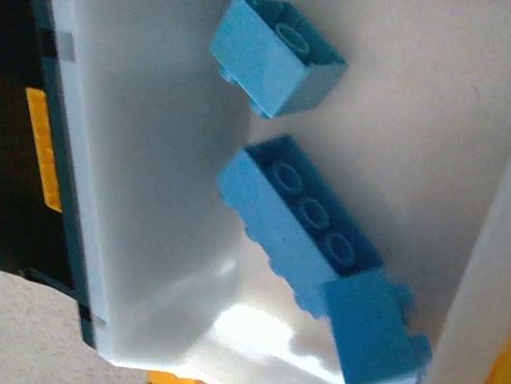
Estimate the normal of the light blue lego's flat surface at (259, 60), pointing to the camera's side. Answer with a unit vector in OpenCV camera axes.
(-0.54, 0.25, -0.81)
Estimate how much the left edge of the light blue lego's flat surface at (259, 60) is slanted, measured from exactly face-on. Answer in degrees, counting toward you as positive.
-32
